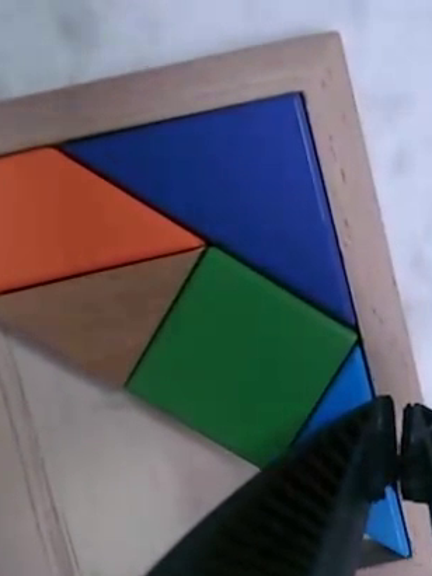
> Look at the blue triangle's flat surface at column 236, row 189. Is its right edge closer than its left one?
Yes.
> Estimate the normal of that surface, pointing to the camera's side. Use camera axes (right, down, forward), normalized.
[-0.26, 0.01, -0.96]
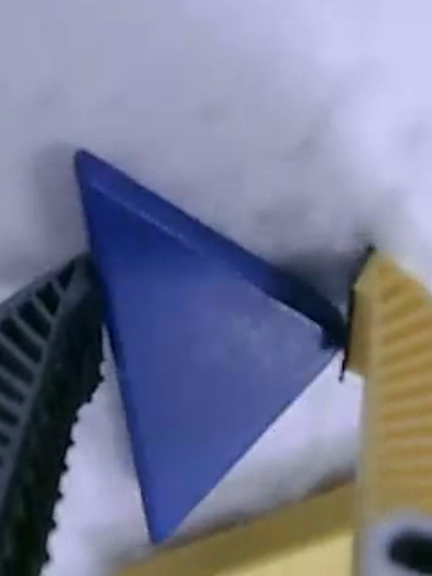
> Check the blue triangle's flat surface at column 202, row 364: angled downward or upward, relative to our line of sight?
Down.
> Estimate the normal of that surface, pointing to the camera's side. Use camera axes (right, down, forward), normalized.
[0.11, 0.54, -0.84]
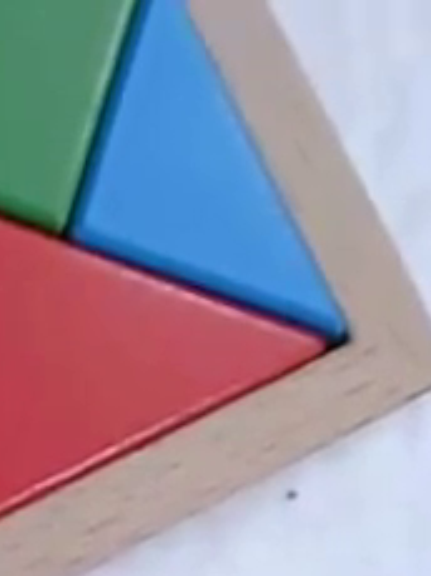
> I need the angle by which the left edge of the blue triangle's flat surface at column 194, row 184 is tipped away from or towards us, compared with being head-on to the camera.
21 degrees towards.
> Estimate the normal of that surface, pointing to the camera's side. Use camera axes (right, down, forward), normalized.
[0.36, -0.28, -0.89]
